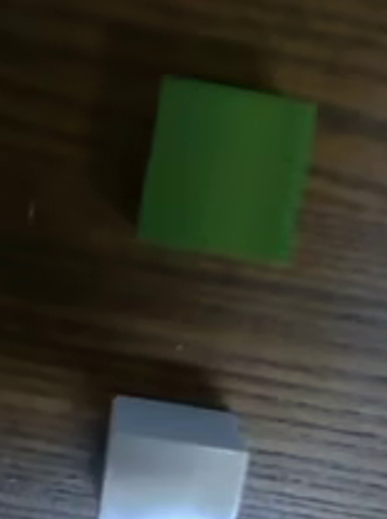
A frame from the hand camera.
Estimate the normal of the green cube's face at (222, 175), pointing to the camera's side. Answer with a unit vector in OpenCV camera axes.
(0.06, 0.11, -0.99)
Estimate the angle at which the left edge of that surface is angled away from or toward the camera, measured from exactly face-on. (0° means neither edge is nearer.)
toward by 5°
